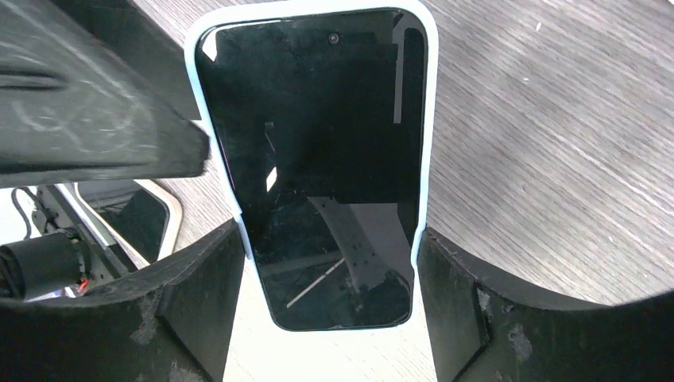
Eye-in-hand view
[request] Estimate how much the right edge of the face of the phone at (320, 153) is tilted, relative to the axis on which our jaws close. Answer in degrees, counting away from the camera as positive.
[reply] -2
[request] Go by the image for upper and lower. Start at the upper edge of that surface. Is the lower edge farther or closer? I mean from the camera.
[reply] Farther.
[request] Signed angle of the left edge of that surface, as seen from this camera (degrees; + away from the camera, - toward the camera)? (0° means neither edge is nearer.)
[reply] 5
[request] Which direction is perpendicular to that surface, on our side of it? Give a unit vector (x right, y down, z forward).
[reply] x=-0.04, y=0.55, z=-0.84
